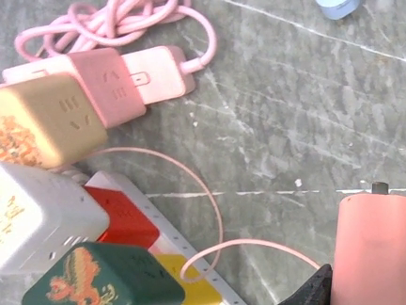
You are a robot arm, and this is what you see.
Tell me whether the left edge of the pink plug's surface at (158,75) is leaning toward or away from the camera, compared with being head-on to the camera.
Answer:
Away
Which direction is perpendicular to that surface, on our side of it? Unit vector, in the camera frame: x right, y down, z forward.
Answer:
x=-0.38, y=0.27, z=-0.89
